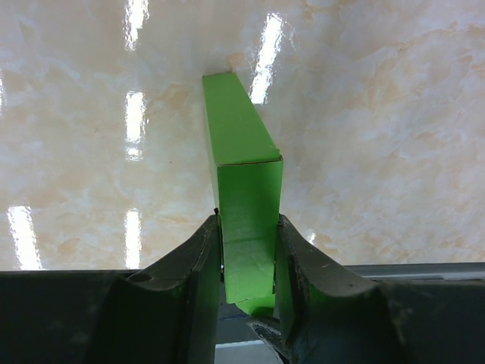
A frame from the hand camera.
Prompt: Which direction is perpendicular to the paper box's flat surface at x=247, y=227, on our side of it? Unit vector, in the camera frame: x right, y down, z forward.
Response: x=0.16, y=0.56, z=-0.81

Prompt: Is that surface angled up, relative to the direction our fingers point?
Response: yes

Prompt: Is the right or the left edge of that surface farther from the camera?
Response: right

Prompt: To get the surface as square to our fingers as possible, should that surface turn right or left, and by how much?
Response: turn it left by 11°

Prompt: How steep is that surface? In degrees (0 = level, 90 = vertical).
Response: 3°

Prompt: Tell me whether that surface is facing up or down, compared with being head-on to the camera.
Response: down

